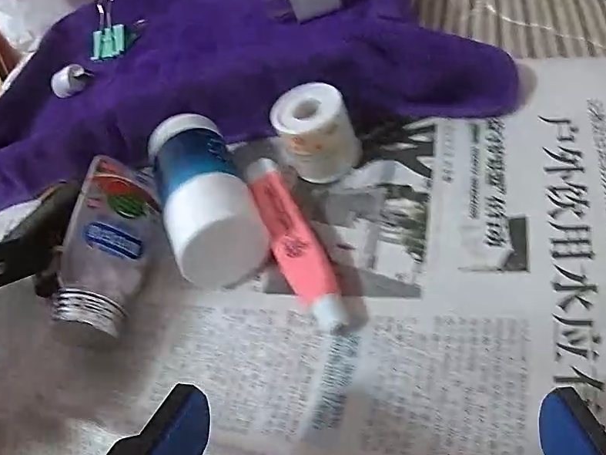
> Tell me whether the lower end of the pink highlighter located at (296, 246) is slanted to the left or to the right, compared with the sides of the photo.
To the right
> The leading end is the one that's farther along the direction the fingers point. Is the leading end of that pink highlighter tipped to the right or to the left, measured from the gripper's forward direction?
To the left
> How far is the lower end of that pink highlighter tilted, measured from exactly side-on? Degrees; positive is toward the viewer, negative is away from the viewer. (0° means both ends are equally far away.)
39
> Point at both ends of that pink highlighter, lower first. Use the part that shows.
(337, 330) and (256, 161)
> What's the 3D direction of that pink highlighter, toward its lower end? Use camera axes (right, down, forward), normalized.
x=0.35, y=0.69, z=-0.63
